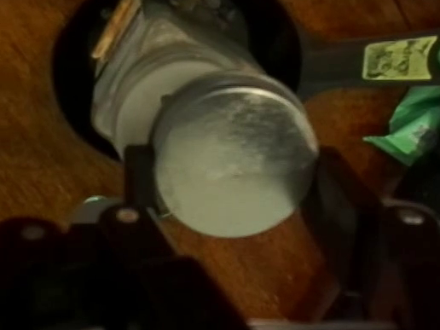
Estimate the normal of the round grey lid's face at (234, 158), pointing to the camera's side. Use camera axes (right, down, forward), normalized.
[0.09, 0.30, -0.95]
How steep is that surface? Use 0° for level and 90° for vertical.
10°
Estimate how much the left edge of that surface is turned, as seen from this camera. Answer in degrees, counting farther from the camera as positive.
-7
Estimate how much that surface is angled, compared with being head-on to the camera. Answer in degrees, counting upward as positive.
-17
